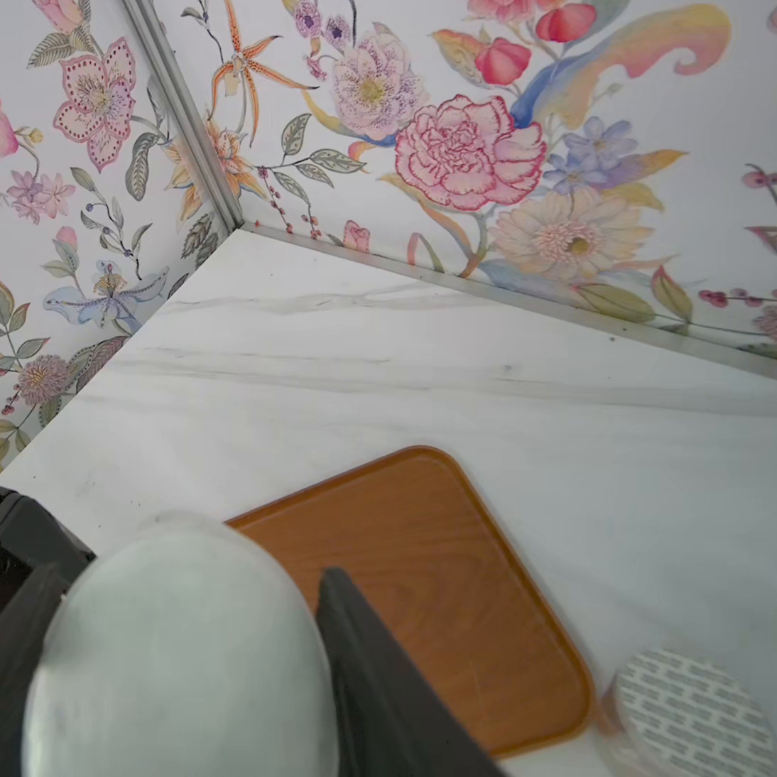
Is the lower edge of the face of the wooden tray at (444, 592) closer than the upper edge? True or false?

True.

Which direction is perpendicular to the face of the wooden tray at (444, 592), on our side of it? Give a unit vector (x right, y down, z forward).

(-0.16, -0.58, -0.80)

